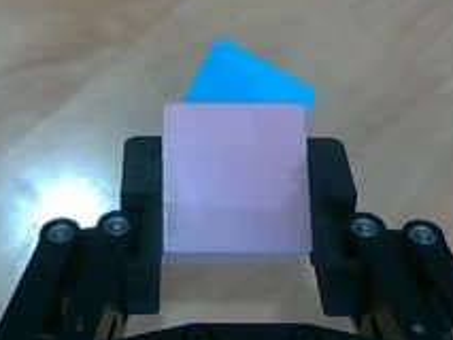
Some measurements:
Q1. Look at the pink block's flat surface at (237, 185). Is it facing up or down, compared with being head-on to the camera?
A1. Up

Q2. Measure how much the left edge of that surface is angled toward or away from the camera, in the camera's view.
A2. Toward the camera by 6 degrees

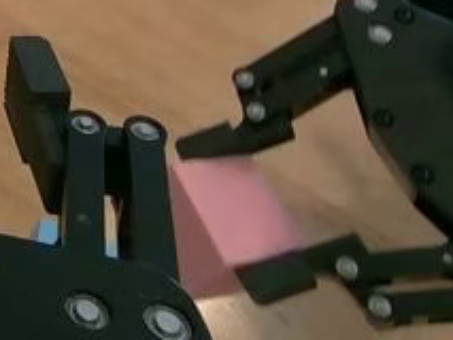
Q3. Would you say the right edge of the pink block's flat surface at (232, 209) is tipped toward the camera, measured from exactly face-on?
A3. No

